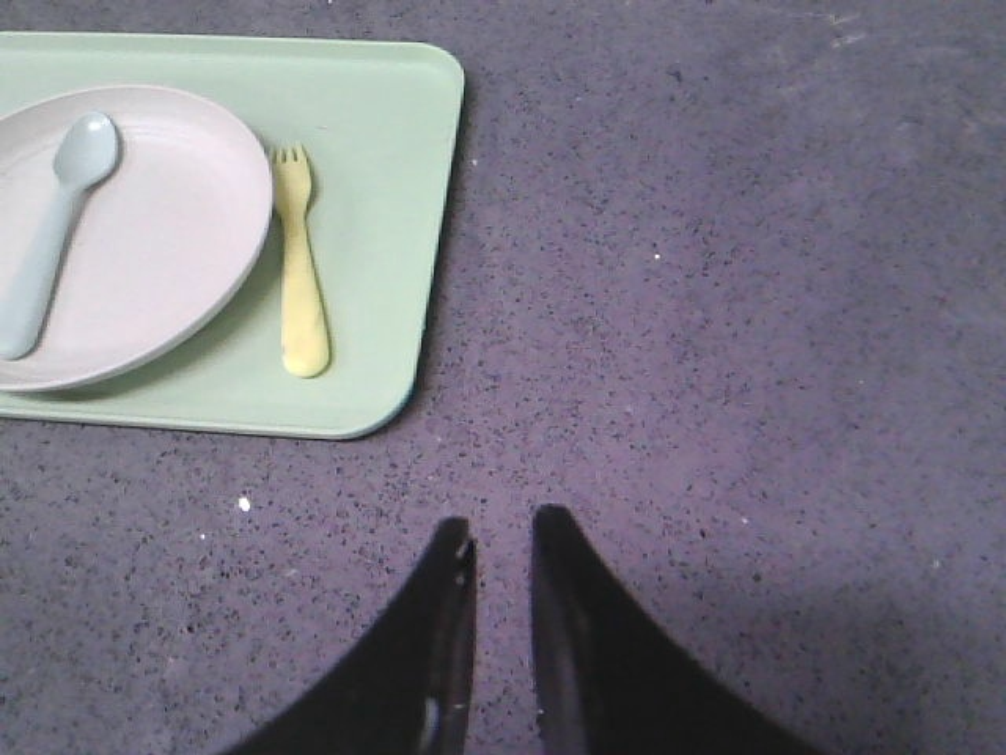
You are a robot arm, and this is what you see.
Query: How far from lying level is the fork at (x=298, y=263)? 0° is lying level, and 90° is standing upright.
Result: 1°
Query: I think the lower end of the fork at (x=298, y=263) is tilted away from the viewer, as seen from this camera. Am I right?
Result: no
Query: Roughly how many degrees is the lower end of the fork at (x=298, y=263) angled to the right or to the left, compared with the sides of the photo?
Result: right by 5°
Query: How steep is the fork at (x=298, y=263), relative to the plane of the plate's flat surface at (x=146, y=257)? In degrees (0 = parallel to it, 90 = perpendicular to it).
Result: 1°
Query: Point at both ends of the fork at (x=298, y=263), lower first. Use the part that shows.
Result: (x=308, y=377) and (x=287, y=145)
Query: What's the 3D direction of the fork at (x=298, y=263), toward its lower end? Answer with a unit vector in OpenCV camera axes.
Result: x=0.20, y=0.86, z=-0.47
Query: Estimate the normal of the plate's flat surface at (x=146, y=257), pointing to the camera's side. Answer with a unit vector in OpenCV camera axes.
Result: x=-0.04, y=-0.49, z=-0.87
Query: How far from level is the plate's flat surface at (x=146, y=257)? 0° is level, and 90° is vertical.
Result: 1°
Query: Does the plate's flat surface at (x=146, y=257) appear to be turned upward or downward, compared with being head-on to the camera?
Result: up
